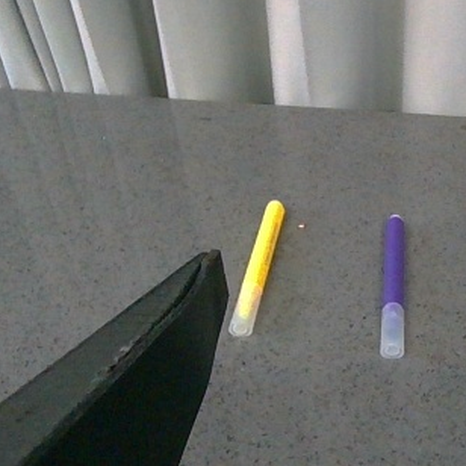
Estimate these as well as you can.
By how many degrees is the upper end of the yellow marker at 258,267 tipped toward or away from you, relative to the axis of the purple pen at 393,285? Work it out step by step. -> Ends: upper 277,200; lower 238,336
Axis, lower to upper (right, down, forward): [0.23, -0.68, 0.70]
Other ends: upper 394,215; lower 391,357
Other axis, lower to upper: [0.22, -0.65, 0.73]
Result: toward me by 3 deg
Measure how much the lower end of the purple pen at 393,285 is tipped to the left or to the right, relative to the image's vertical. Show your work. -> Ends: lower 391,357; upper 394,215
Result: to the left by 1 deg
